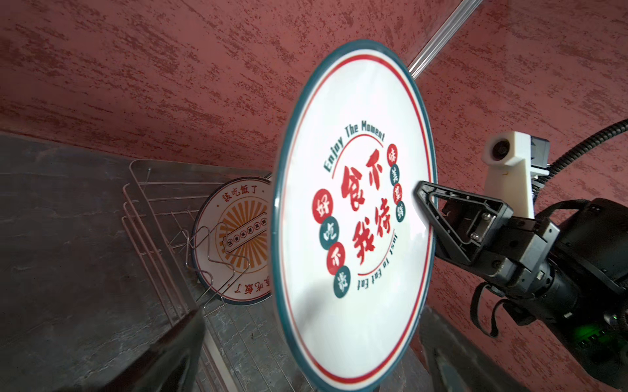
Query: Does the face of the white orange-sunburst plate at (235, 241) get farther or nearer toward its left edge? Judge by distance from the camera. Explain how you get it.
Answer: Normal (right, down, forward): [-0.16, -0.22, -0.96]
Result: farther
